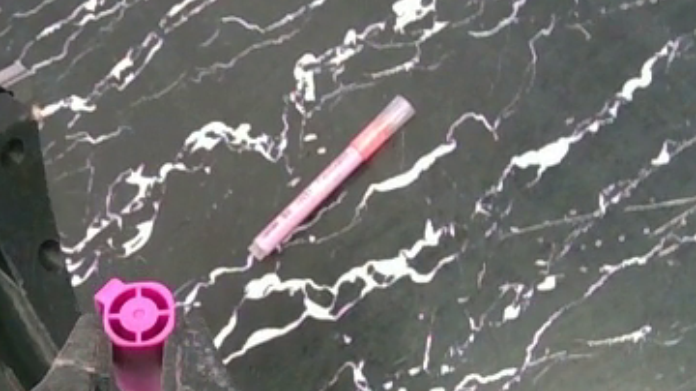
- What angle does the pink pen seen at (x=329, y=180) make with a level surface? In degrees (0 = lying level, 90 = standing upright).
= 0°
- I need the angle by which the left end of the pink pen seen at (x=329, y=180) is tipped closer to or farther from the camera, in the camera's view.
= 6° closer
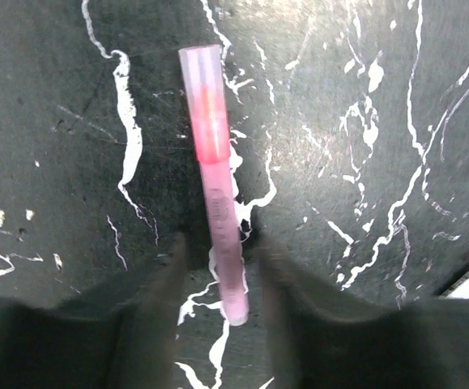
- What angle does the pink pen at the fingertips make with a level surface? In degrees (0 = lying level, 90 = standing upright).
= 1°
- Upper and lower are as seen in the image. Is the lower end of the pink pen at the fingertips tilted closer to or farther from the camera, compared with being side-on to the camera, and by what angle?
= 29° farther
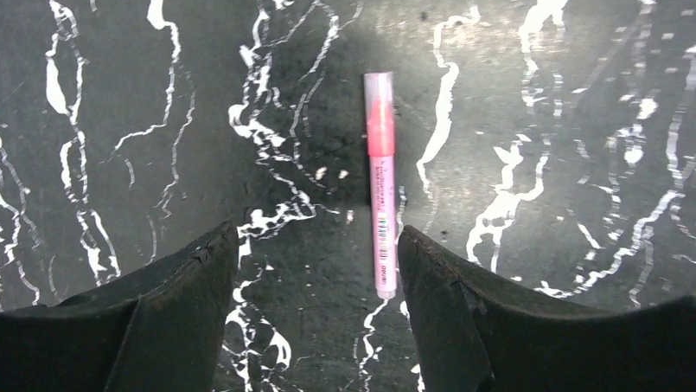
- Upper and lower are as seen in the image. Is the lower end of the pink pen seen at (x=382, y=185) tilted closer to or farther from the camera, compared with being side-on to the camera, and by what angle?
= 22° farther
